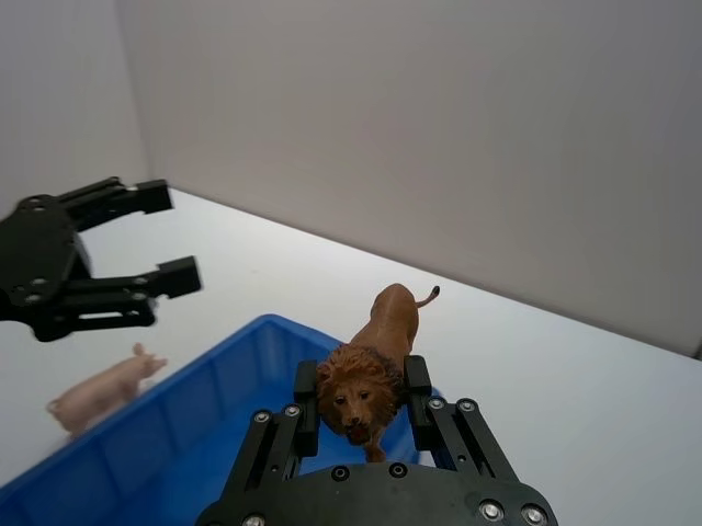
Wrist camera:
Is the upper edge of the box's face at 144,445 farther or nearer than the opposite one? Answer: Nearer.
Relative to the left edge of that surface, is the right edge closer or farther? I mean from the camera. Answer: Farther.
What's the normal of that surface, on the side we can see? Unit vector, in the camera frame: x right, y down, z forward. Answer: [0.82, 0.23, -0.53]
